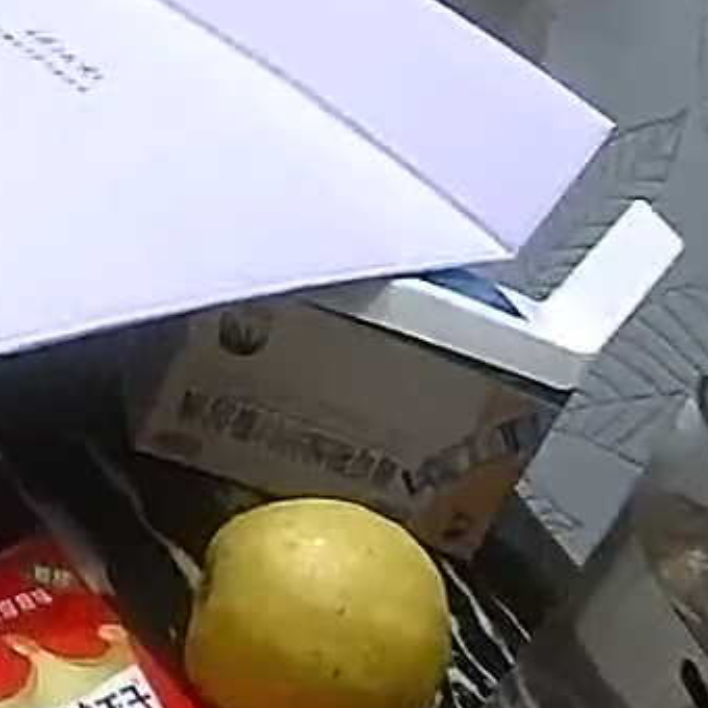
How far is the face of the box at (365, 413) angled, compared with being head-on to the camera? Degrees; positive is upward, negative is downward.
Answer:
-36
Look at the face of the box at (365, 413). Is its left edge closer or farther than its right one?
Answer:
closer
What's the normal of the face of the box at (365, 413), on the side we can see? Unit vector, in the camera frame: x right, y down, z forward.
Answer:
(0.25, 0.53, -0.81)
